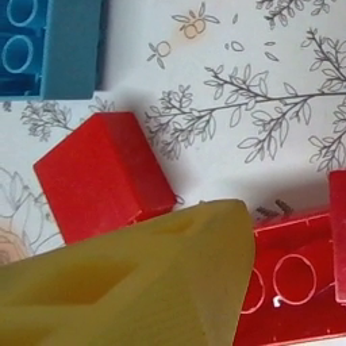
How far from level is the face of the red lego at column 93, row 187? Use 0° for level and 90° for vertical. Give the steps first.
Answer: Normal (right, down, forward): [-0.66, 0.10, -0.74]
Up: [-0.66, 0.09, -0.75]
Result: 1°
